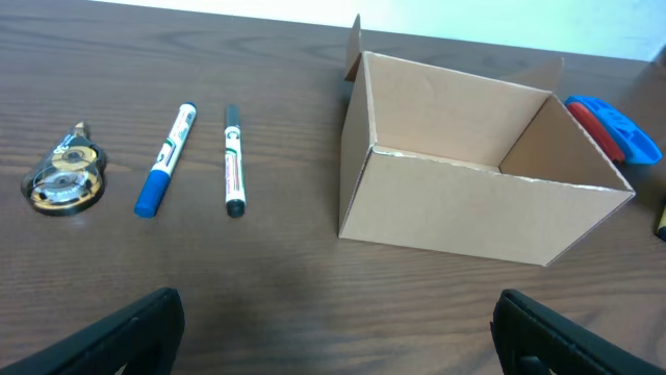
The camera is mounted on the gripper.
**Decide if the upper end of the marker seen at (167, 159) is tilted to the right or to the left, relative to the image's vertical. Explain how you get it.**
Ends: upper (192, 103); lower (141, 216)
Result: Right

